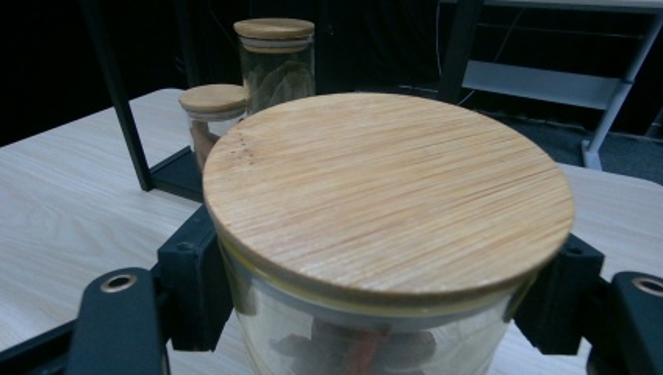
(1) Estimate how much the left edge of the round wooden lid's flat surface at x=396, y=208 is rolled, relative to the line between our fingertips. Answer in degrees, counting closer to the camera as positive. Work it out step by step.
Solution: Normal (right, down, forward): [0.03, -0.79, -0.61]
Line between the fingertips: [1.00, 0.01, 0.01]
Result: 1
